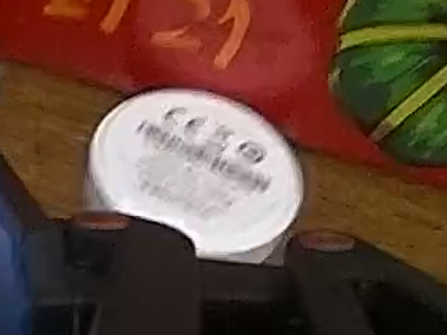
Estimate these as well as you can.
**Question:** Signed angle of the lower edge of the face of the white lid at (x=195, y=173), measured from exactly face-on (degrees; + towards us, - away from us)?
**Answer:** 42

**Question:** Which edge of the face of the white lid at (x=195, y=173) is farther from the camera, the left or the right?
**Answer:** right

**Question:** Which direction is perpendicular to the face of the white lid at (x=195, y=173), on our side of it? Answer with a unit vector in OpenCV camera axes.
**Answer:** [0.27, -0.65, -0.71]

